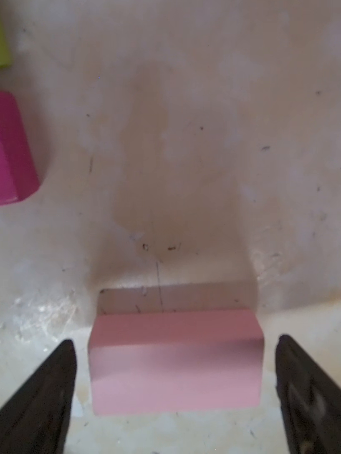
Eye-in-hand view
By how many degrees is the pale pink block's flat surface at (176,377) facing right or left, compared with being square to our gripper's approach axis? right by 3°
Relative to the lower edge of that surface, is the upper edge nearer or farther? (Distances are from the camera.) nearer
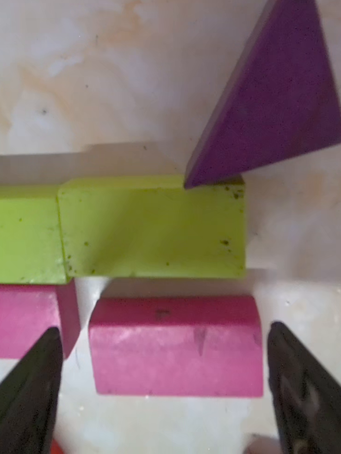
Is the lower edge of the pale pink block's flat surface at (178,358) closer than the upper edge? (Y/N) N
